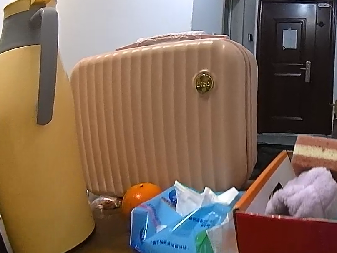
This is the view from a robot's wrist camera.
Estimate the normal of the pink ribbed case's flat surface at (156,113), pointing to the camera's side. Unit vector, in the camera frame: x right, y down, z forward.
(-0.44, 0.16, -0.88)
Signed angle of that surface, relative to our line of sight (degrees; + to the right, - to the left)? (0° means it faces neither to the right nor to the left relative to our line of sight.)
-29
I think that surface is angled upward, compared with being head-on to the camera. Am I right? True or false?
False
